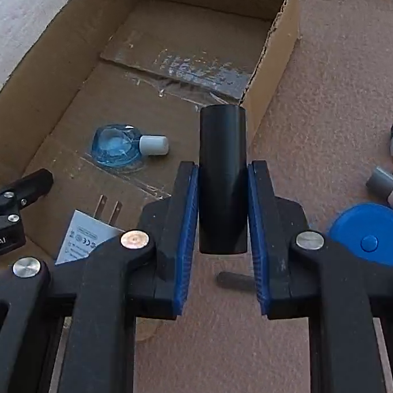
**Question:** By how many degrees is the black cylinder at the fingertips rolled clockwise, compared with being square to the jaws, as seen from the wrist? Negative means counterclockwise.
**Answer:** -1

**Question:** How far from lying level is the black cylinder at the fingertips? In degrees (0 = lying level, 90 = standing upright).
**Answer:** 18°

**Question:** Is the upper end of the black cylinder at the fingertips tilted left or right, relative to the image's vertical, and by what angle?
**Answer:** left by 1°

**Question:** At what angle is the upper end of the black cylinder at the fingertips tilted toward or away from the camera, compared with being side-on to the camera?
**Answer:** 0°

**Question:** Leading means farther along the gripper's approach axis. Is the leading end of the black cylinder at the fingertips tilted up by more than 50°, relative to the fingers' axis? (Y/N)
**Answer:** Y

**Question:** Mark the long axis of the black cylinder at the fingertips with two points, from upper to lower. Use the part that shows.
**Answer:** (222, 104) and (224, 254)

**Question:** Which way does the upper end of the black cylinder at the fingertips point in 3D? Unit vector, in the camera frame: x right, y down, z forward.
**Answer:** [-0.01, -1.00, -0.05]

